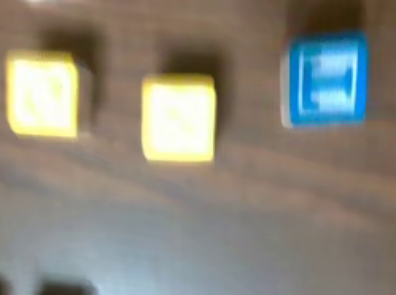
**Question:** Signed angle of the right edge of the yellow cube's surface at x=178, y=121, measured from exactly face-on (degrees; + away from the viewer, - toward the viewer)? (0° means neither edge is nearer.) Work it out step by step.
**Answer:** Normal (right, down, forward): (-0.04, 0.03, -1.00)
Result: -5

